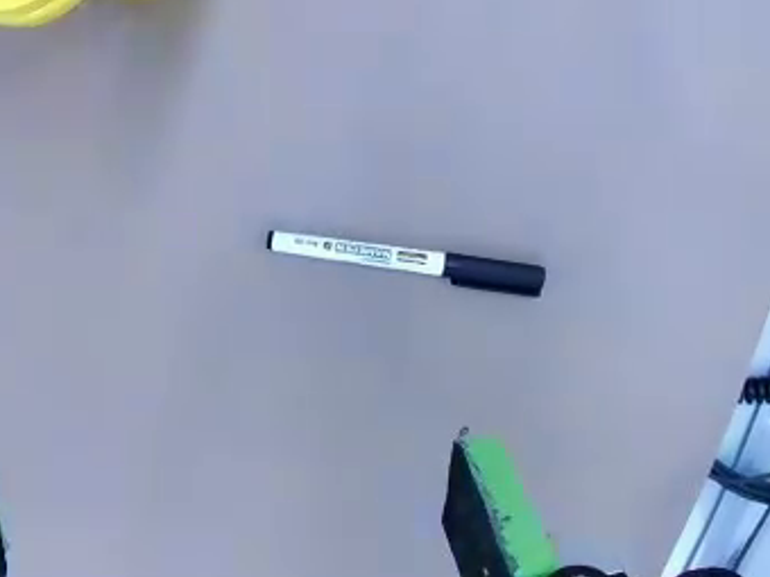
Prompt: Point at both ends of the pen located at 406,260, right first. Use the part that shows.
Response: 544,282 and 267,238

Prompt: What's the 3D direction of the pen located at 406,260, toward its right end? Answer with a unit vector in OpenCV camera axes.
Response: x=0.99, y=0.16, z=-0.01

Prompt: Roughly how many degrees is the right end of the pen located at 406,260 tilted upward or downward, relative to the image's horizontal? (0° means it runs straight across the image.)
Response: Down by 9 deg.

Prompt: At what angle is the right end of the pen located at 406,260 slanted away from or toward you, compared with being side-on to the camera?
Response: 0 deg.

